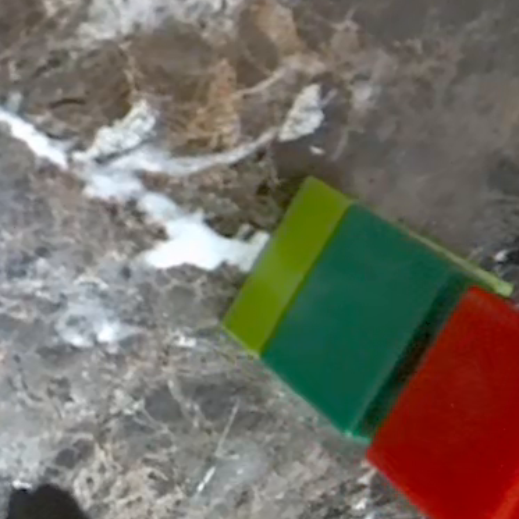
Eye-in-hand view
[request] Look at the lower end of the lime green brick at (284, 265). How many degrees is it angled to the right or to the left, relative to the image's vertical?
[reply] To the left by 30°.
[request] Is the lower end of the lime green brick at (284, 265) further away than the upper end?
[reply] Yes.
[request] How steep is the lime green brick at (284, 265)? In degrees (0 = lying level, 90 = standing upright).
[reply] 2°.
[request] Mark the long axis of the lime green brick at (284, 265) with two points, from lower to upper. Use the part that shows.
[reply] (239, 343) and (330, 186)
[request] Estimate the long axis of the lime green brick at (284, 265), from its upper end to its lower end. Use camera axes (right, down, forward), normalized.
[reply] (-0.51, 0.84, 0.20)
